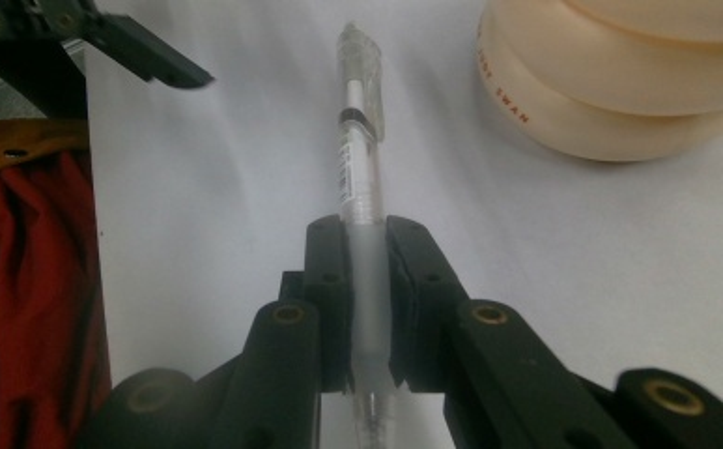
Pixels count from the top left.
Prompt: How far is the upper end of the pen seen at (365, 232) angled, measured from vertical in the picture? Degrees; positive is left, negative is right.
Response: 3

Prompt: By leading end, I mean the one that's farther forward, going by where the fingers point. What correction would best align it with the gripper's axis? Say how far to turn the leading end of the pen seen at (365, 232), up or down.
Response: turn it 56° down

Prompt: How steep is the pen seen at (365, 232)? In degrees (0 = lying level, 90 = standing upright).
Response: 2°

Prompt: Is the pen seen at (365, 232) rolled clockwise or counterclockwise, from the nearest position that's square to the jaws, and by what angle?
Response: 2° counterclockwise

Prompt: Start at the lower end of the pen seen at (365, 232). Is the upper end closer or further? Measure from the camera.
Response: further

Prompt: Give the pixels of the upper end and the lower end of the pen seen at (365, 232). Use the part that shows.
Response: (353, 23) and (378, 448)

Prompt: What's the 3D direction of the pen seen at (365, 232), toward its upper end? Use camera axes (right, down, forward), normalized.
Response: x=-0.05, y=-0.96, z=0.27

